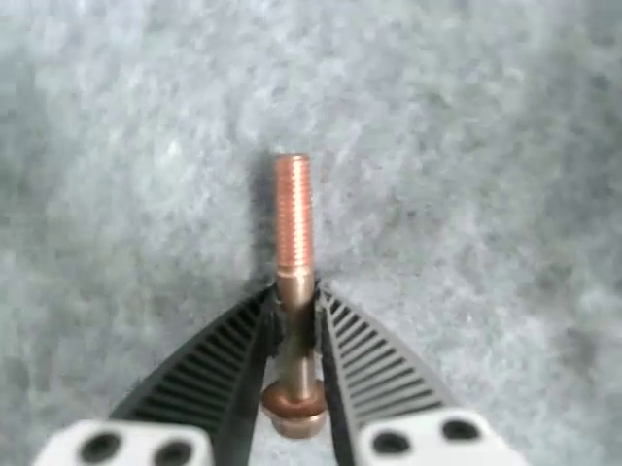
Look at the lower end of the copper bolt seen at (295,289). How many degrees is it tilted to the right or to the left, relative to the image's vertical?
right by 1 degree
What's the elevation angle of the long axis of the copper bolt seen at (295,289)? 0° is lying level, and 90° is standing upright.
2 degrees
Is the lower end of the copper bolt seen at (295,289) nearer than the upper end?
no
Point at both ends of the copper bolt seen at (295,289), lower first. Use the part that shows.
(297,437) and (294,154)
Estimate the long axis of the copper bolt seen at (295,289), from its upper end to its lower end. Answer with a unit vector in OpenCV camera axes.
x=0.00, y=0.98, z=0.21
